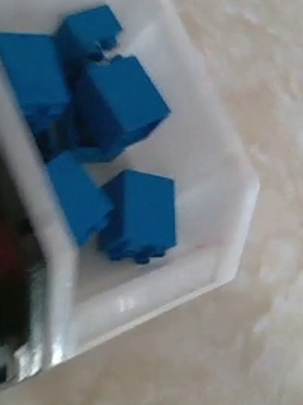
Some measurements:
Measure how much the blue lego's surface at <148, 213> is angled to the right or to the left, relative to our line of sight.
33° right

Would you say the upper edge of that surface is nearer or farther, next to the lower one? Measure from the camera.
farther

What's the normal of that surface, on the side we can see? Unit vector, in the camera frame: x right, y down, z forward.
(0.52, -0.30, -0.80)

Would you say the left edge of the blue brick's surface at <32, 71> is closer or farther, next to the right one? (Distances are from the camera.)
closer

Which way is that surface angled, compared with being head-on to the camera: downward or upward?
up

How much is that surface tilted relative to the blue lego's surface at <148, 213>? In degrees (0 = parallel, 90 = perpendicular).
5°

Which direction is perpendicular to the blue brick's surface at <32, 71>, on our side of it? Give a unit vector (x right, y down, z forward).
(0.56, -0.35, -0.75)

